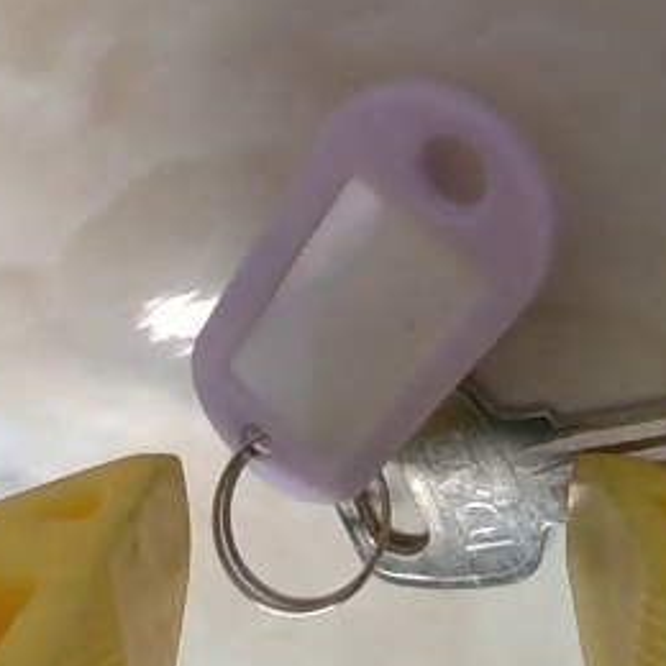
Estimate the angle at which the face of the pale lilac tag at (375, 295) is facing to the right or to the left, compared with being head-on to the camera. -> 17 deg to the left
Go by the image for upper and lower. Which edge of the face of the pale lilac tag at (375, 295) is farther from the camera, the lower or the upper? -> the lower edge
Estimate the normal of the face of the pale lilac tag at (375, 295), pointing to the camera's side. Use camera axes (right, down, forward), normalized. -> (-0.31, 0.37, -0.88)
